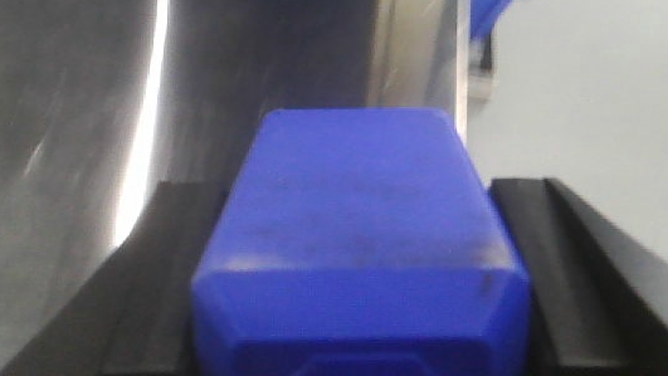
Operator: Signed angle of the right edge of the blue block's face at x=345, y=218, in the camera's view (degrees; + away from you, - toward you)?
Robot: -5
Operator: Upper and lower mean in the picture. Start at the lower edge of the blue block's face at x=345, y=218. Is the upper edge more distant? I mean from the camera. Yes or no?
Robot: Yes
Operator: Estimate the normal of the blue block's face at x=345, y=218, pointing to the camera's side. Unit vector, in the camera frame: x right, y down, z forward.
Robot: [-0.05, -0.88, -0.48]
